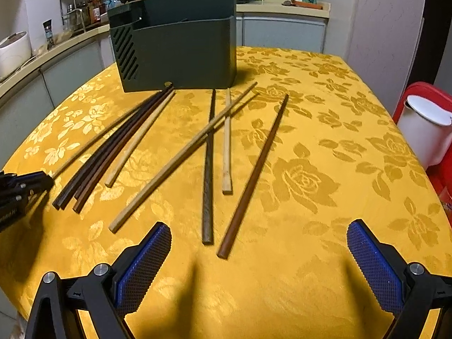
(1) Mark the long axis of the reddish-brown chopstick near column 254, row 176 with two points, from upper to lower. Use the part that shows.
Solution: column 288, row 94 and column 221, row 258
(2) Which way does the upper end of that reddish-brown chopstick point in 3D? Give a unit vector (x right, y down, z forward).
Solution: [0.37, -0.67, 0.64]
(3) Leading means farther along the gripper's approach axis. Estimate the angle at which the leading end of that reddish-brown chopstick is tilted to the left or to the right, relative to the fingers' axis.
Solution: Right by 18 degrees.
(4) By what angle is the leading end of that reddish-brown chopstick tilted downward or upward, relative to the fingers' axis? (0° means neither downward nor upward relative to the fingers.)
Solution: Up by 28 degrees.
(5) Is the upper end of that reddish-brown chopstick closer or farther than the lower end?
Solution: Farther.
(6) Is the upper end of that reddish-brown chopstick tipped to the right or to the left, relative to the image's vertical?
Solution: Right.
